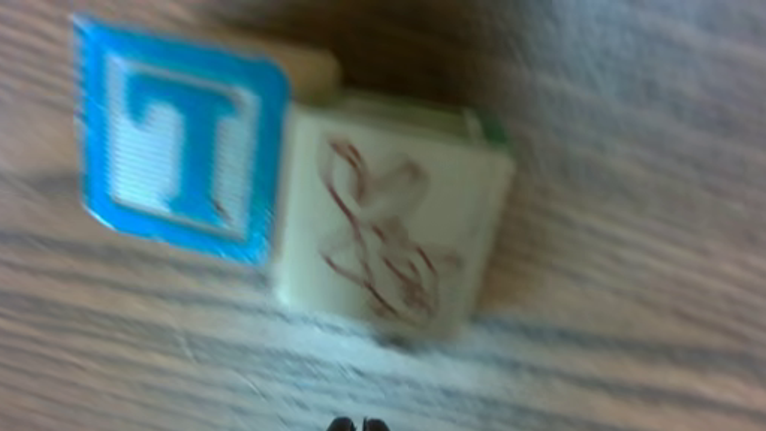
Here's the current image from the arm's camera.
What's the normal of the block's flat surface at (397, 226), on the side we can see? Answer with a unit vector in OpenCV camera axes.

[-0.12, 0.31, -0.94]

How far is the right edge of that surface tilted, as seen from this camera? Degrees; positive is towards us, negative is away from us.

6

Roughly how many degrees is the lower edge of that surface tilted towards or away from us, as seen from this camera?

20 deg away

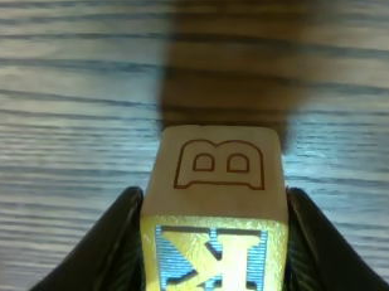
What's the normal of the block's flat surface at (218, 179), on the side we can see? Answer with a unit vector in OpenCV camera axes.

[-0.04, -0.75, -0.66]

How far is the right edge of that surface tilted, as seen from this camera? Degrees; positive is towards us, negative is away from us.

1

